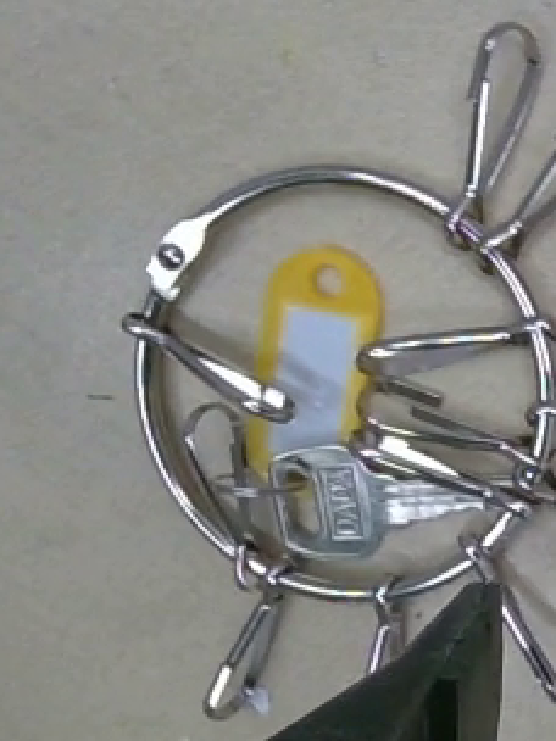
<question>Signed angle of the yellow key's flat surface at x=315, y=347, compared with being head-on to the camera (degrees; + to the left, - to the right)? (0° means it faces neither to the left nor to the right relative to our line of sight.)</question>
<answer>22</answer>
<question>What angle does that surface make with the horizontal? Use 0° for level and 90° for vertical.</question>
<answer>1 deg</answer>
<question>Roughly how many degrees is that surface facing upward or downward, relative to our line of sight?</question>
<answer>7 deg downward</answer>
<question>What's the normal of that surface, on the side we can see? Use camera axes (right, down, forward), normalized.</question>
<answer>[-0.40, 0.14, -0.91]</answer>
